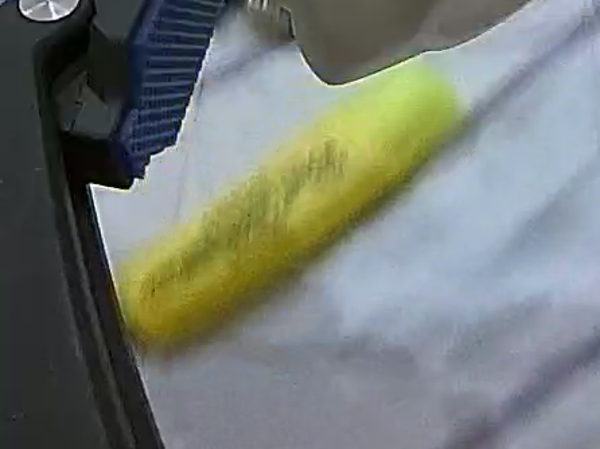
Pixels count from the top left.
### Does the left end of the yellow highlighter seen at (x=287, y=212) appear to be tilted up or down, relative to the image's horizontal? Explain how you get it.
Ends: left (x=124, y=332); right (x=444, y=77)
Result: down

